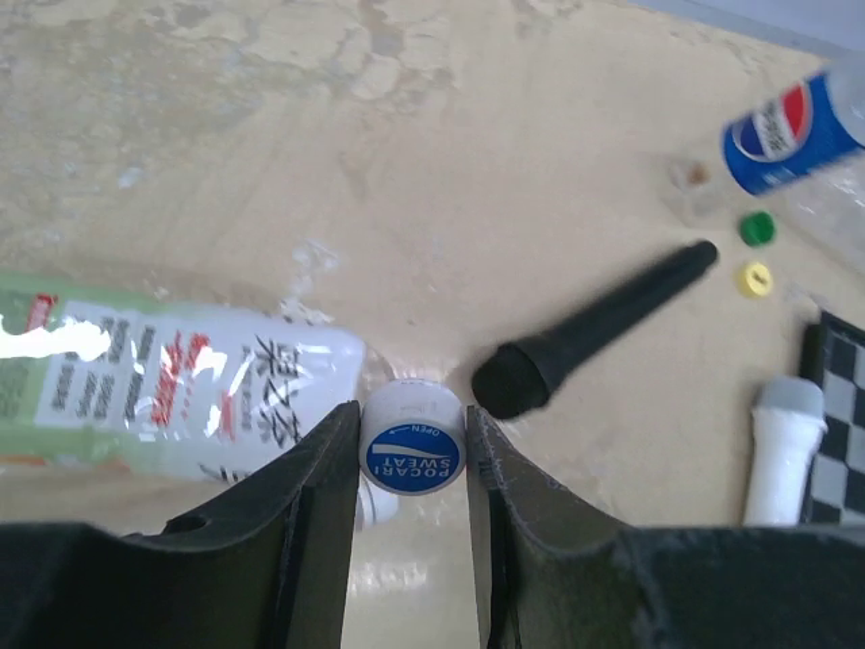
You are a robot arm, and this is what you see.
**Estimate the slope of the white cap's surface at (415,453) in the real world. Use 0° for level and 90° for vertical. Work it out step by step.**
Normal (right, down, forward): x=0.04, y=0.41, z=-0.91
Up: x=0.32, y=-0.15, z=-0.94
Result: 36 deg

